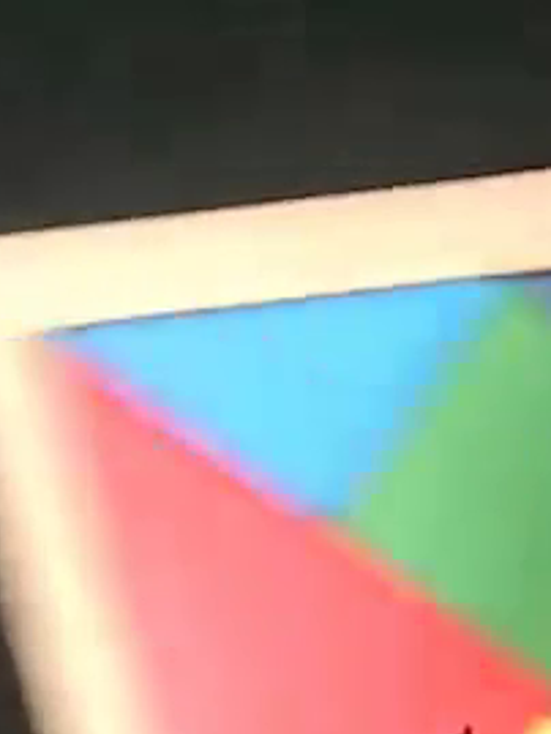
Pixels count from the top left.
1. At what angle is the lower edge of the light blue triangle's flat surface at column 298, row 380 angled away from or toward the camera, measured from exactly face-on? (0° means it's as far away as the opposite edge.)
4 deg away
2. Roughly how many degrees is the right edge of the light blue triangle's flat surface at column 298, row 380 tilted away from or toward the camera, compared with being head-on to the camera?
6 deg toward
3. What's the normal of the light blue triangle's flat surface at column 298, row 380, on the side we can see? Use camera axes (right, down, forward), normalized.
x=-0.13, y=0.06, z=-0.99
